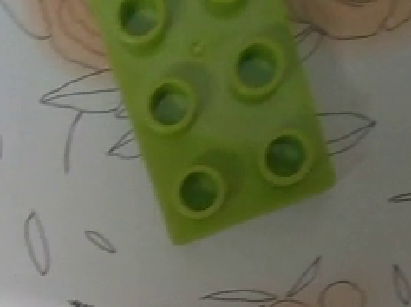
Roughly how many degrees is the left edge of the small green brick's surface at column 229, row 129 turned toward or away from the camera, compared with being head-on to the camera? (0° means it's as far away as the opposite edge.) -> Away by 1°.
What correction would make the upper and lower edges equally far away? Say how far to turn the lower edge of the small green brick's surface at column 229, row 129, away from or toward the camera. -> Turn it away from the camera by 7°.
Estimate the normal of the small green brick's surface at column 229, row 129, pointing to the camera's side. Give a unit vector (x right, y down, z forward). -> [-0.04, -0.10, -0.99]
